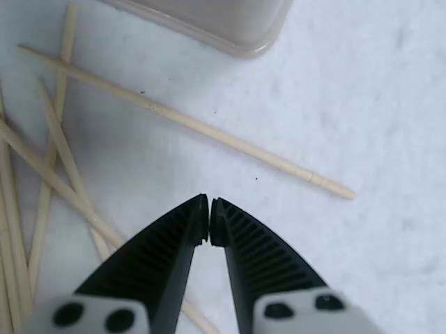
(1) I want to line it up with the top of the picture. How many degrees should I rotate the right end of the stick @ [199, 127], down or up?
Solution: Turn it up by 24°
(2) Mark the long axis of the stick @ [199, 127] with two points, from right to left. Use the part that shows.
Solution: [355, 196] and [17, 46]
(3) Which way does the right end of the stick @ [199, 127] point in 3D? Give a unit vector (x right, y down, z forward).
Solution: x=0.91, y=0.41, z=-0.04
